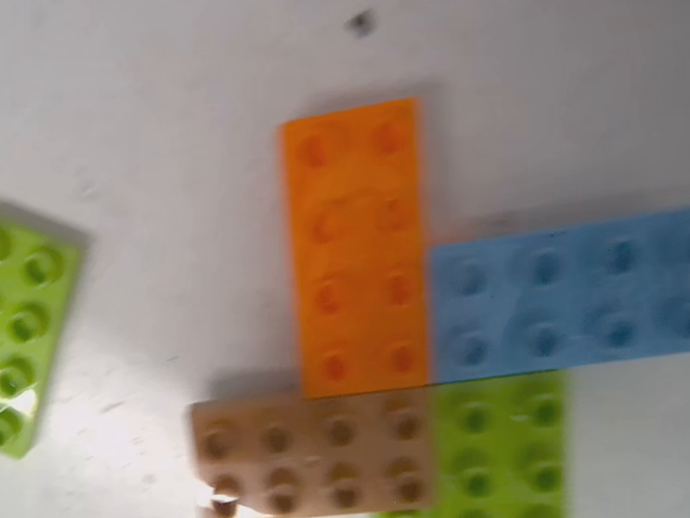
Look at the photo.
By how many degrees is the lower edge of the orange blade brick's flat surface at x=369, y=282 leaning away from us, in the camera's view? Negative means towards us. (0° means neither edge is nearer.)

4

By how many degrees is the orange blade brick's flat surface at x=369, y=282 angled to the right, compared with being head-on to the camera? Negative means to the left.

11

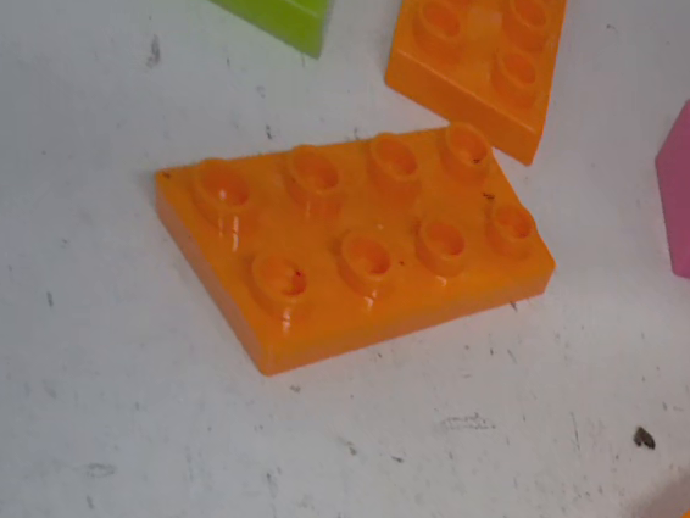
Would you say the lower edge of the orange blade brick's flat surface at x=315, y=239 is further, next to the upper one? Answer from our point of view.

No

